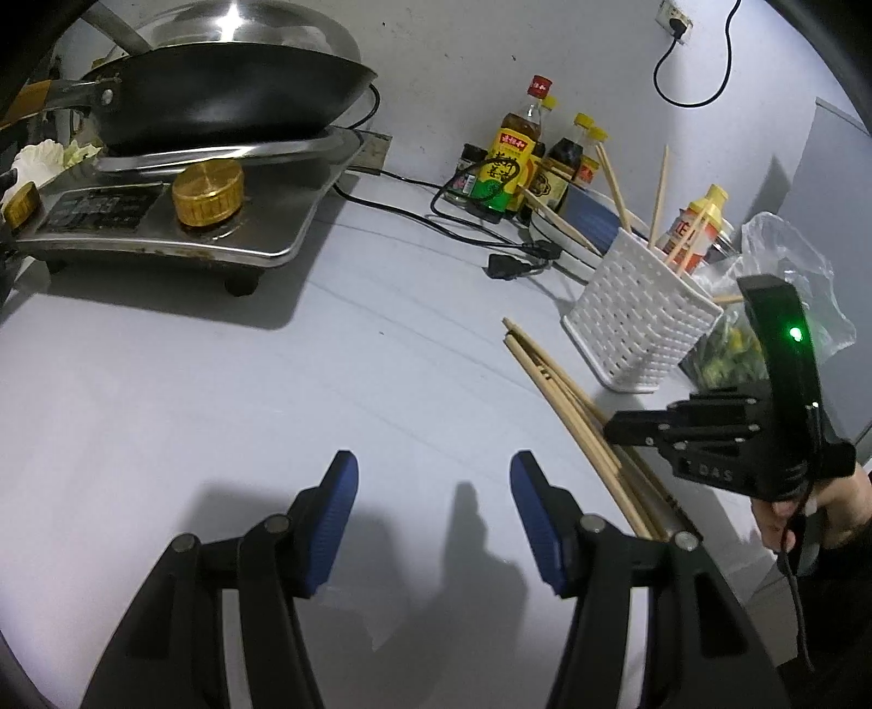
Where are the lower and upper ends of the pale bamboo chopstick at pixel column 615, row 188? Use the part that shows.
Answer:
column 628, row 233 and column 598, row 144
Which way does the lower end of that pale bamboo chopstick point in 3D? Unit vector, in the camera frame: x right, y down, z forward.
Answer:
(0.34, 0.90, 0.27)
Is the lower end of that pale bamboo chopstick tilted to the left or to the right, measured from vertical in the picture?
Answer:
right
